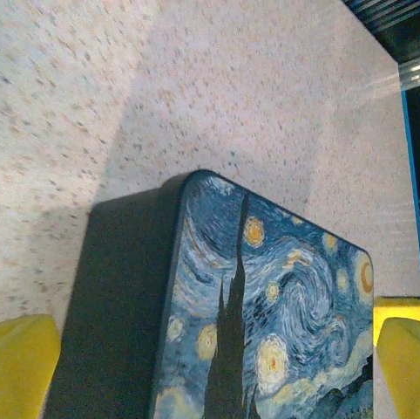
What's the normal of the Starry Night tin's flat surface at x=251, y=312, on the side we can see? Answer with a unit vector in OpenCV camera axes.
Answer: [0.70, -0.10, -0.70]
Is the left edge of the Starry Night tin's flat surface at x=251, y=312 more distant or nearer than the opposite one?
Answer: Nearer
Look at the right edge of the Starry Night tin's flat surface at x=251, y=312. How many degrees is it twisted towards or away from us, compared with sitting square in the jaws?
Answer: 46 degrees away
